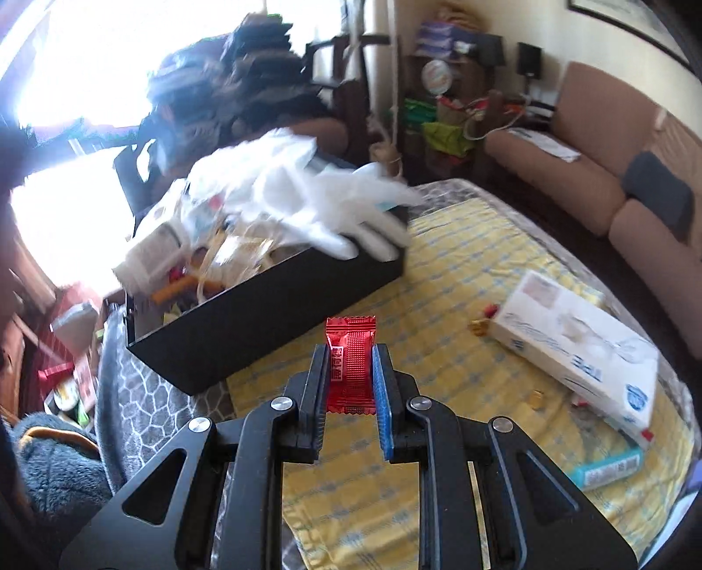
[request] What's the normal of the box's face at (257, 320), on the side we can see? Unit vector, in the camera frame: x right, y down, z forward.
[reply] x=0.57, y=0.60, z=-0.55
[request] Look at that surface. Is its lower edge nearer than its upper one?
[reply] No
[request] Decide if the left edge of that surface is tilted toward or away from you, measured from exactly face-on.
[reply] Toward me
